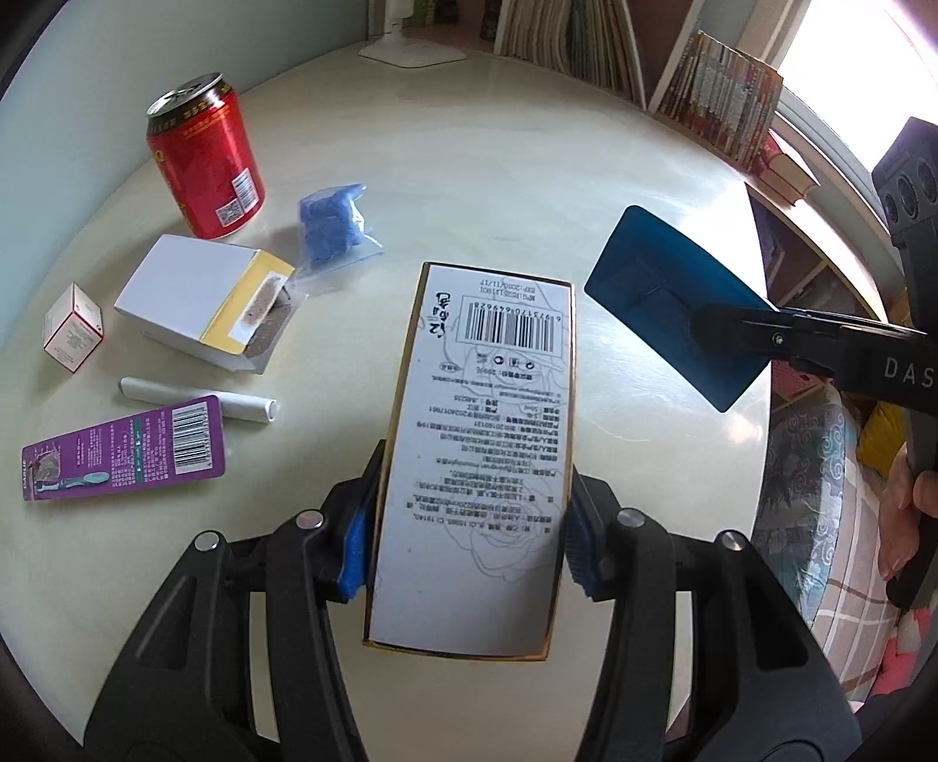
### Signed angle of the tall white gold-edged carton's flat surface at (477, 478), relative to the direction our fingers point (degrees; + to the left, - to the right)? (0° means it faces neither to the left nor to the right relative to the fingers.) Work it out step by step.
Normal (right, down, forward): (0.09, -0.32, -0.94)
Fingers: (-0.01, -0.30, 0.95)
Result: -5

